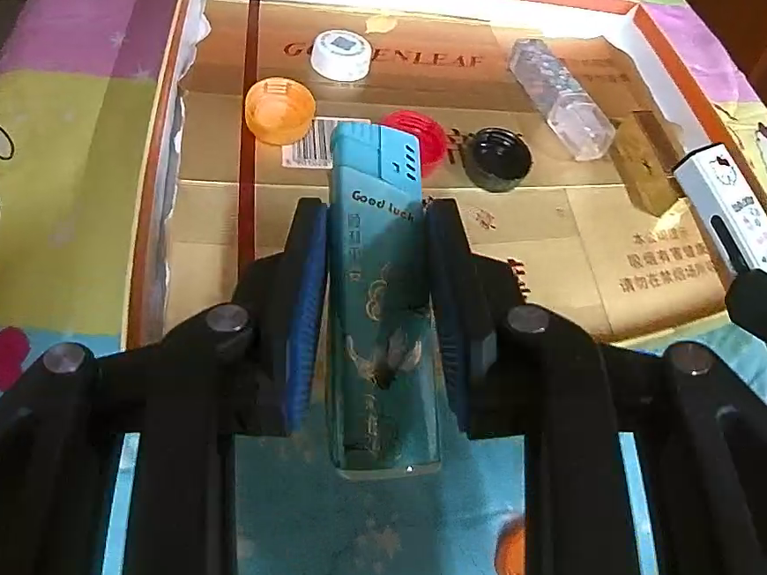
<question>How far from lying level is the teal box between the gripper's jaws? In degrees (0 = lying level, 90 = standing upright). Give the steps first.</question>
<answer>Ends: lower (382, 477); upper (375, 122)
Axis, upper to lower (right, down, forward): [0.02, 0.98, -0.21]
Up: [0.22, -0.43, -0.88]
Result: 13 degrees</answer>
